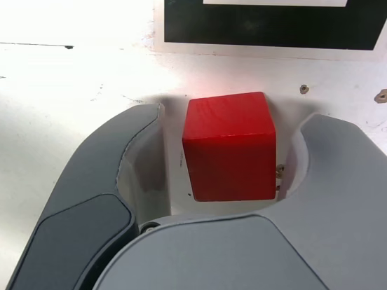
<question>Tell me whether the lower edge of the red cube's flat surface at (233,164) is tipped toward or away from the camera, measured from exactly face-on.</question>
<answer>Away from the camera</answer>
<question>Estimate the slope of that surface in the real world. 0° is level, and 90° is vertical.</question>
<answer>4°</answer>
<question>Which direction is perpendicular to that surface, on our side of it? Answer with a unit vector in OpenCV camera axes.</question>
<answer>[-0.07, 0.53, -0.85]</answer>
